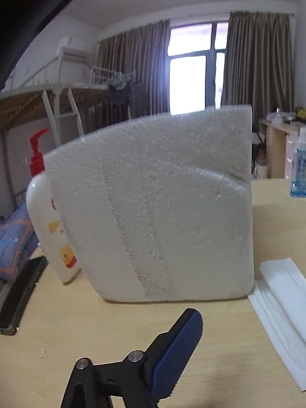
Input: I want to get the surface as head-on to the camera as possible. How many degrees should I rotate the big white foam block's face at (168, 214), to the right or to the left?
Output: turn it 16° to the right
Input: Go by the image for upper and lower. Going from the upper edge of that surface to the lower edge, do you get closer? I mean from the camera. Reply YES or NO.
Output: NO
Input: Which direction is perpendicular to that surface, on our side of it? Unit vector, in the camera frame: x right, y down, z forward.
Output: [-0.31, 0.41, -0.86]
